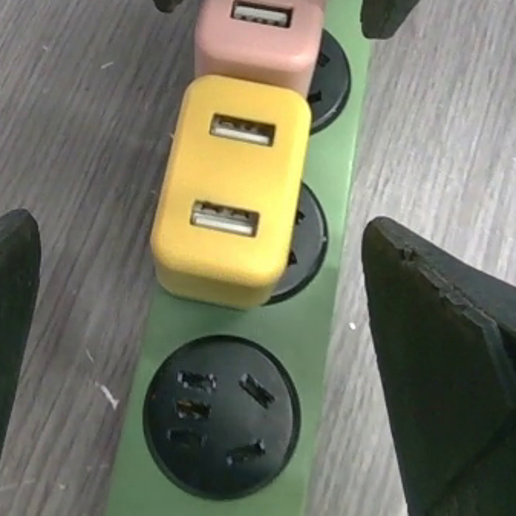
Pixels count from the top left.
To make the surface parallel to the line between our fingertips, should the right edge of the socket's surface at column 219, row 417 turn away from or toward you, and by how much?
0 deg.
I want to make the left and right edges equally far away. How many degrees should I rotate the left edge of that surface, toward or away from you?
Turn it away from me by 1 deg.
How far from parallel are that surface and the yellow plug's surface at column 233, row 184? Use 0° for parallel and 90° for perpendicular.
1 deg.
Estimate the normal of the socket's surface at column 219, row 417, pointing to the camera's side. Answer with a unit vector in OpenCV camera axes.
[0.07, -0.14, -0.99]
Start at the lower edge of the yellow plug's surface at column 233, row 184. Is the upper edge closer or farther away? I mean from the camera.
Farther away.
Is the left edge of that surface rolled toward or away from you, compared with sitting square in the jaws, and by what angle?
0 deg.
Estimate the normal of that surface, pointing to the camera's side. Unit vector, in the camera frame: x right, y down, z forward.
[0.06, -0.16, -0.99]
